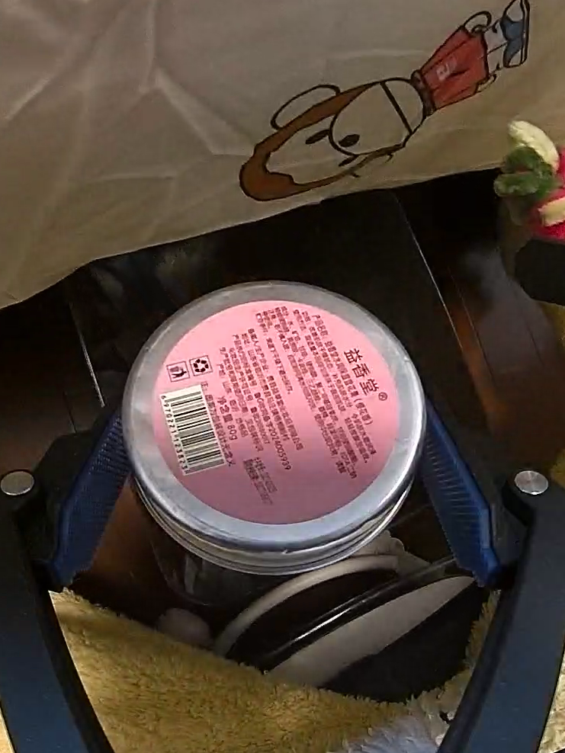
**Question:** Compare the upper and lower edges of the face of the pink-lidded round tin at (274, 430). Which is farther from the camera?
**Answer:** Upper.

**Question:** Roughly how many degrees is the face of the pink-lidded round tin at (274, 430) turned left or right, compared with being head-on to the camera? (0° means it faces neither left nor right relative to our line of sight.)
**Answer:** 1° right.

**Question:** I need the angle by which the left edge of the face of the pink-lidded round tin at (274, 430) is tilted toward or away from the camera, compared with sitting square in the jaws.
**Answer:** 1° toward.

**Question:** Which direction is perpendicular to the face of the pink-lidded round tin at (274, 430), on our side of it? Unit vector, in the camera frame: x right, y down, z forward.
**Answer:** (0.04, -0.45, -0.89)

